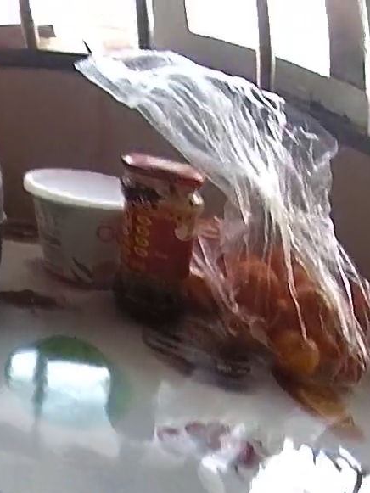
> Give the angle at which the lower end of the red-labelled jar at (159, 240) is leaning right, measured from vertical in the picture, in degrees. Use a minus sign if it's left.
-8
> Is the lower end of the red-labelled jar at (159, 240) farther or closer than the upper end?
farther
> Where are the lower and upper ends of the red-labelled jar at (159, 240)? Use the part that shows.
(145, 322) and (168, 158)
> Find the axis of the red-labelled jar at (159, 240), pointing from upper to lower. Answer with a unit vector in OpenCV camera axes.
(-0.23, 0.93, 0.29)
